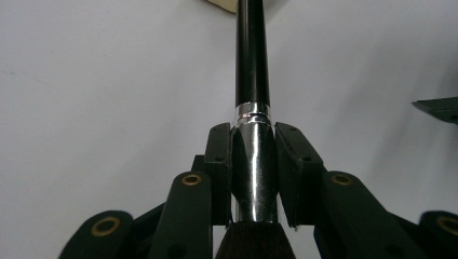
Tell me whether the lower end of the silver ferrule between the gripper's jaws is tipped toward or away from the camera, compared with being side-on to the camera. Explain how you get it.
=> Ends: lower [258, 222]; upper [250, 102]
Axis, upper to lower (right, down, forward): x=0.03, y=0.95, z=-0.31
Result: Toward
